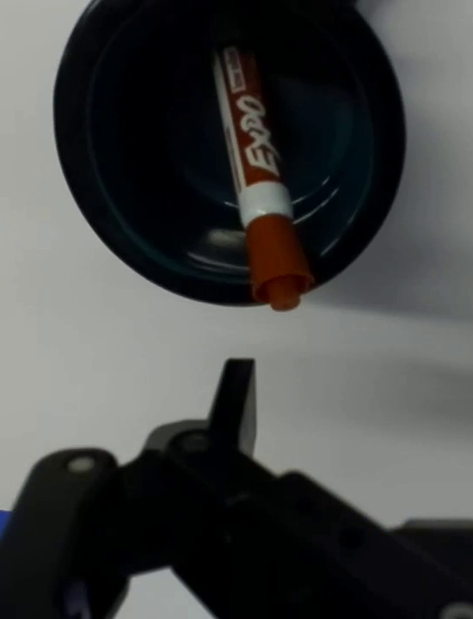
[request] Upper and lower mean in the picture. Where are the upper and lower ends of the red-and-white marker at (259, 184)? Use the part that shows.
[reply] (227, 46) and (287, 310)
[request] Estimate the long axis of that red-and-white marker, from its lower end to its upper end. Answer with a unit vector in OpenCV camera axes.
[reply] [-0.16, -0.88, 0.44]
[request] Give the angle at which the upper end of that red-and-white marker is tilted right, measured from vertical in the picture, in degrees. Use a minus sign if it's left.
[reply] -13
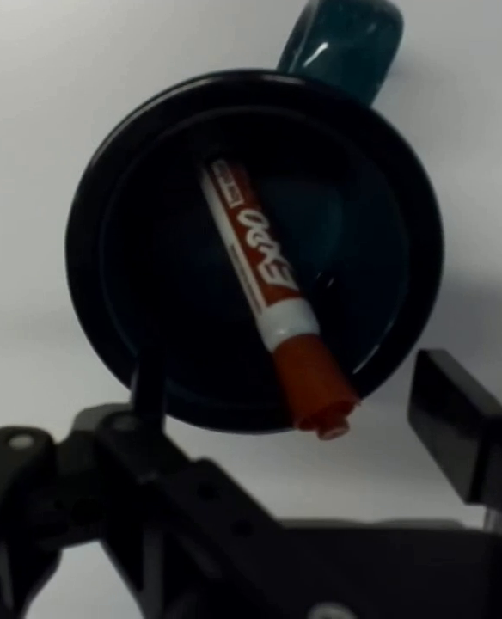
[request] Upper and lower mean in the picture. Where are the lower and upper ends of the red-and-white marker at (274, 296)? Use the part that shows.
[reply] (336, 437) and (213, 158)
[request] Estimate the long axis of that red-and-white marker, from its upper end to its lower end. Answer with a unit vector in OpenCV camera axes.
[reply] [0.33, 0.81, -0.48]
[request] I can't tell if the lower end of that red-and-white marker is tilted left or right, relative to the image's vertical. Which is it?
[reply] Right.
